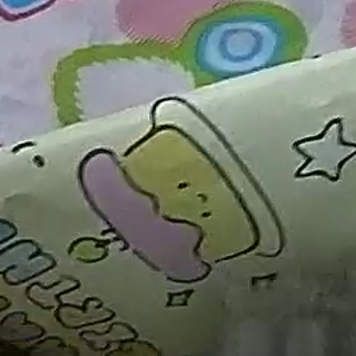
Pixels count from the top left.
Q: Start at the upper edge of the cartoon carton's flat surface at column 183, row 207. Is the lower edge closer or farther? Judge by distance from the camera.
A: farther
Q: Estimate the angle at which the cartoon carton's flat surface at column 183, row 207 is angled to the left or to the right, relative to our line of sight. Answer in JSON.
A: {"direction": "right", "degrees": 8}
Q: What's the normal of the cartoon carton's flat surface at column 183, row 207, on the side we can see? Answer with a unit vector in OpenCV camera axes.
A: [0.10, 0.63, -0.77]
